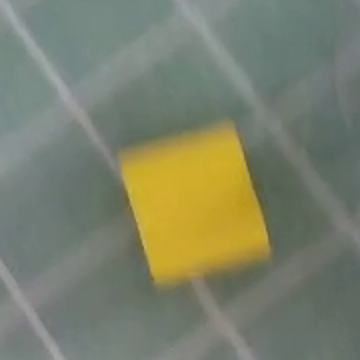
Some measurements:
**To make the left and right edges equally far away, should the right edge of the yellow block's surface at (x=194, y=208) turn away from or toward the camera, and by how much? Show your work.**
Normal (right, down, forward): x=-0.03, y=-0.07, z=-1.00
Result: Turn it 1° away from the camera.

